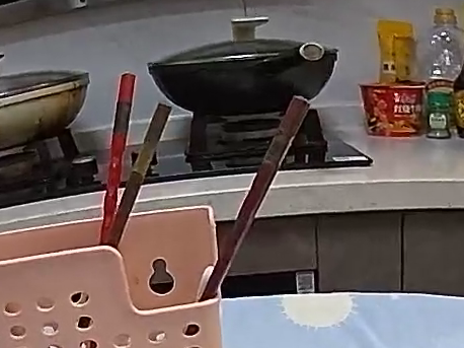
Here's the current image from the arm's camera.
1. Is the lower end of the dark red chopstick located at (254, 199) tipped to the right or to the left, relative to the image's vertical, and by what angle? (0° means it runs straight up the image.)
Left by 25 deg.
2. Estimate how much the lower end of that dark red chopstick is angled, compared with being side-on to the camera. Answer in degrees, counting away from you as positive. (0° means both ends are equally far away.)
7
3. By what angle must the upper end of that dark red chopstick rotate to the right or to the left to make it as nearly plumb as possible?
Turn it left by 29 deg.
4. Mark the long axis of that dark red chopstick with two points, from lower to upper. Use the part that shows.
(205, 302) and (303, 97)
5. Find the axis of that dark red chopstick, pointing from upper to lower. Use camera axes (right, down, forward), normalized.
x=-0.41, y=0.91, z=0.10
